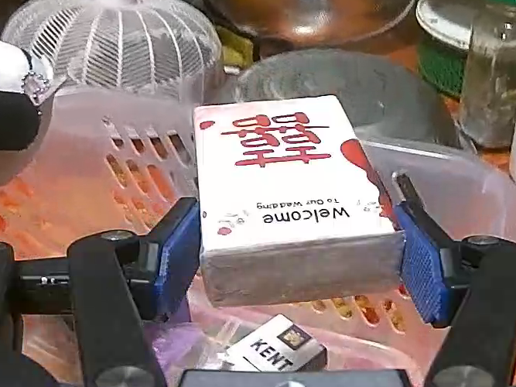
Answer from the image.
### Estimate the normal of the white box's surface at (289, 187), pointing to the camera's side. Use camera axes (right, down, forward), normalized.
x=-0.08, y=-0.78, z=-0.63

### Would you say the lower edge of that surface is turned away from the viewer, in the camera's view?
no

